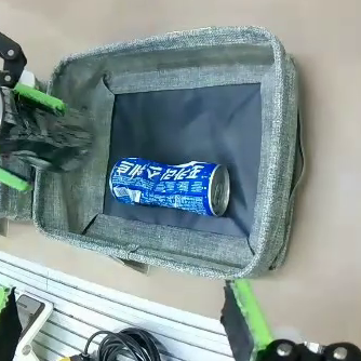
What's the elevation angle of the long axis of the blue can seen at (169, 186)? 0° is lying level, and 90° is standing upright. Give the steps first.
Ends: right (229, 193); left (109, 178)
Axis, left to right (right, down, forward): (0.86, 0.09, -0.50)
Up: (-0.49, -0.09, -0.87)
Result: 0°
